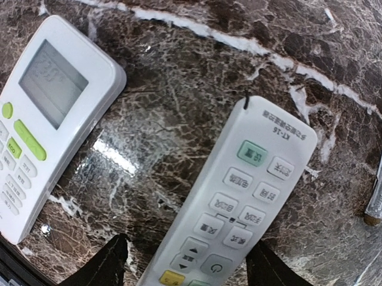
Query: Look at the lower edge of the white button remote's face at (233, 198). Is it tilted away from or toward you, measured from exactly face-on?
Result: Away.
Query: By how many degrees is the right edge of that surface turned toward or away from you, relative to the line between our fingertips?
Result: Toward by 3 deg.
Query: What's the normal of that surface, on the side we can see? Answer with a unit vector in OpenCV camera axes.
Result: x=-0.02, y=0.15, z=-0.99
